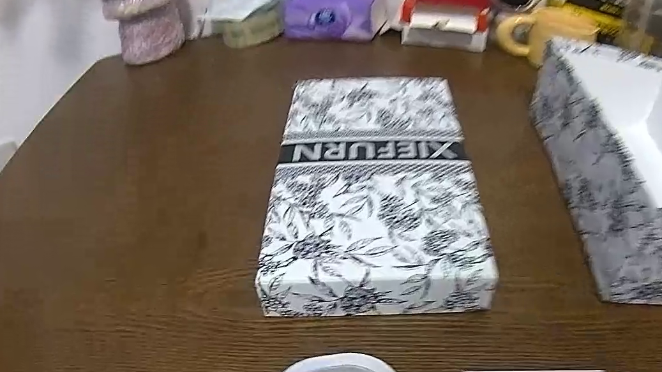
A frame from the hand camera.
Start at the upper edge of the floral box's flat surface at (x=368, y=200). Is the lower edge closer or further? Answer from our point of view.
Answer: Closer
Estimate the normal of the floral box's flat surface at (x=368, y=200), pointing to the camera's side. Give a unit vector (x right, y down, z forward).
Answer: x=-0.07, y=-0.77, z=-0.63
